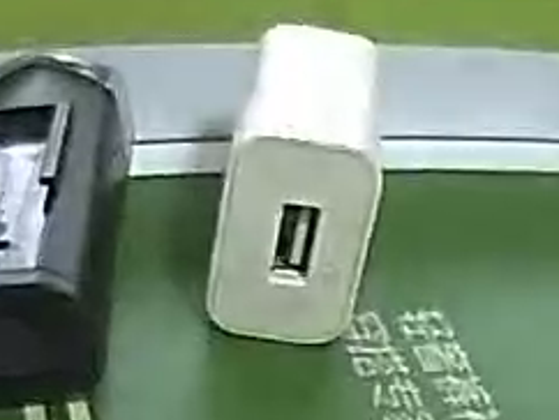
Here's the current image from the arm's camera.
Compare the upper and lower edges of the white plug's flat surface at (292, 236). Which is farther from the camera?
Lower
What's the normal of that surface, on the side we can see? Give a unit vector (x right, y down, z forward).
x=-0.04, y=0.47, z=-0.88
